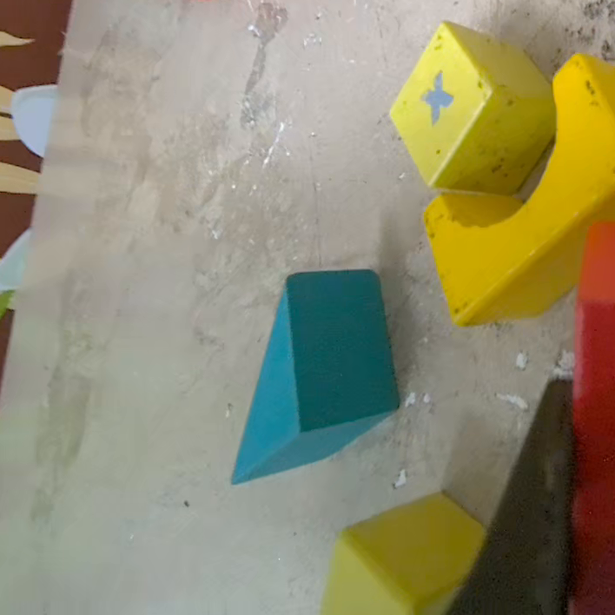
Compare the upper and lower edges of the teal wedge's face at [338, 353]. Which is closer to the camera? Lower
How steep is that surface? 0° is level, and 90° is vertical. 88 degrees
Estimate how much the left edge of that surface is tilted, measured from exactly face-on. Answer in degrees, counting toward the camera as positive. 28
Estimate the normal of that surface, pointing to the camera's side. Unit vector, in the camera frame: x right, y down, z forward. x=0.42, y=-0.34, z=-0.84
